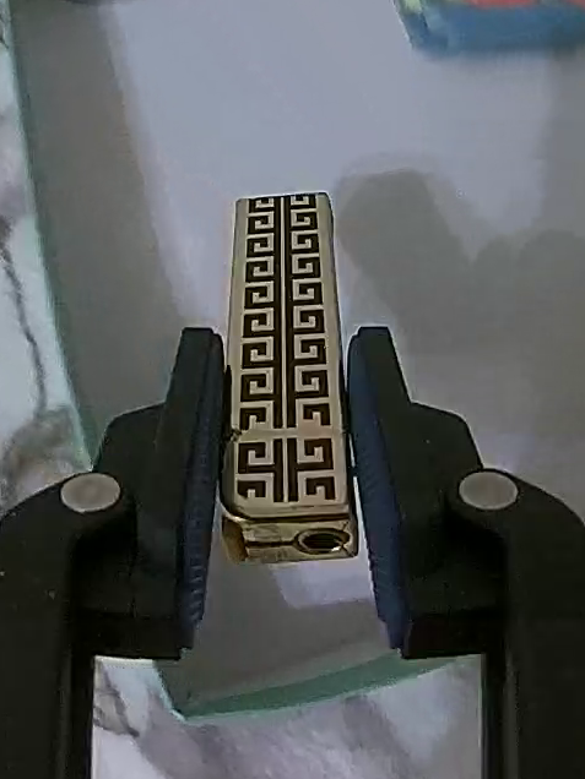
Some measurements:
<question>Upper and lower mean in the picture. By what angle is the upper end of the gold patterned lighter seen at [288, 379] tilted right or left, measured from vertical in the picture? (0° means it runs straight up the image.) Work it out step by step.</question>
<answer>Ends: upper [286, 193]; lower [289, 563]
Result: 0°.</answer>
